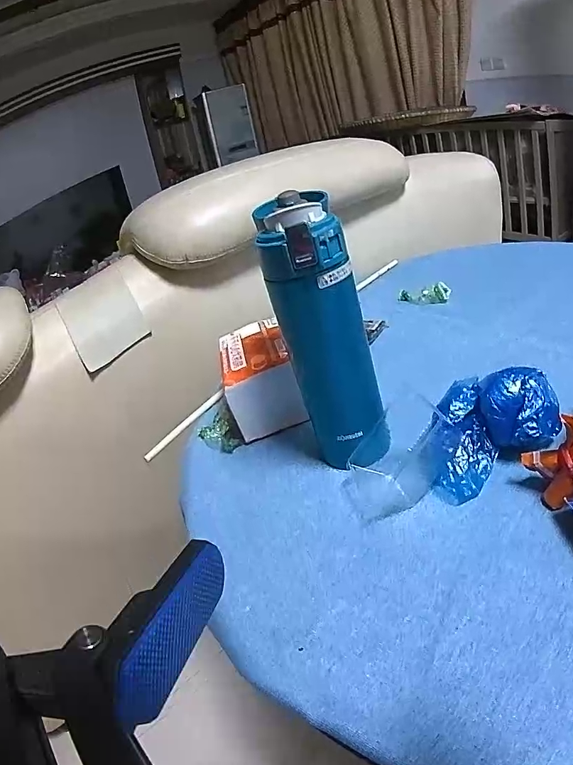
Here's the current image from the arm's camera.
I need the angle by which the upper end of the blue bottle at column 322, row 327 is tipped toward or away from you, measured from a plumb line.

0°

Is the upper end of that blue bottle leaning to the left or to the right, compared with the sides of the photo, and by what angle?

16° left

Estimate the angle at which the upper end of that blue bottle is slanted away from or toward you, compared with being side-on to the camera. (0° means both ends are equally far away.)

24° toward

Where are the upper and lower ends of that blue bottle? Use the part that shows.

column 285, row 191 and column 363, row 462

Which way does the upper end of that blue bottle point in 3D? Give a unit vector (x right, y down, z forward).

(-0.31, -0.83, -0.45)

